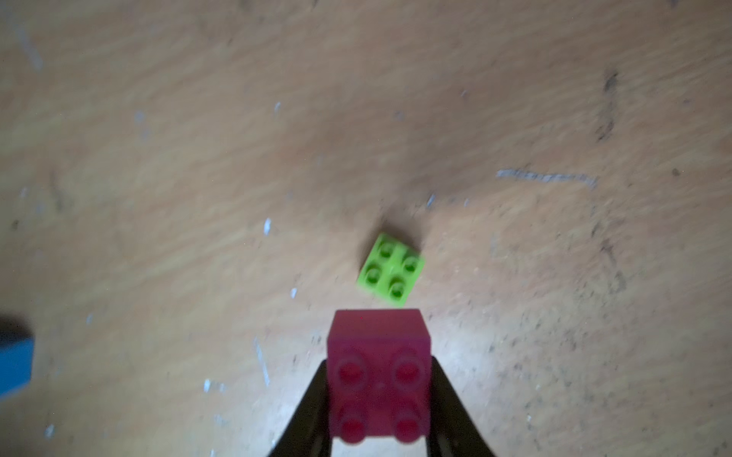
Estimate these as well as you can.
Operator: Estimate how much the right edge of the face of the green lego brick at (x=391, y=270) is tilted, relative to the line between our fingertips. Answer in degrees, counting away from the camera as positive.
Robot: -1
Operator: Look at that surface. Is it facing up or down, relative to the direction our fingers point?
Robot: Up.
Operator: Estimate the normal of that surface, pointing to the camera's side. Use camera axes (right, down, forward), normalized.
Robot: [-0.03, 0.07, -1.00]
